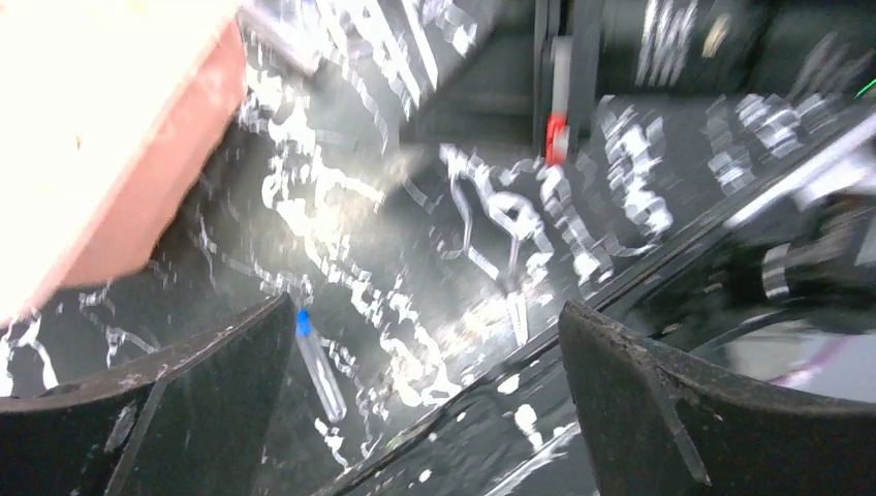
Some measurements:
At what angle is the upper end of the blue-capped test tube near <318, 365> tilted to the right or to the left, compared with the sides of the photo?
21° left
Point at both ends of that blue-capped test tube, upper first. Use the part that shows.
<297, 311> and <340, 421>
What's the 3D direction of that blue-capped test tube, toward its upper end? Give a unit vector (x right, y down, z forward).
[-0.37, -0.93, 0.01]
